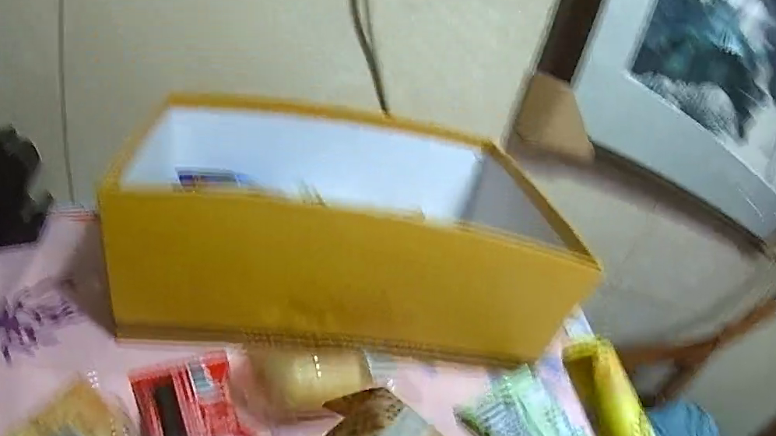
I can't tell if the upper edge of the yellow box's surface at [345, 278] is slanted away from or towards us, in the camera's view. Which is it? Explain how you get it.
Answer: Normal (right, down, forward): (0.15, 0.50, -0.85)
Result: towards
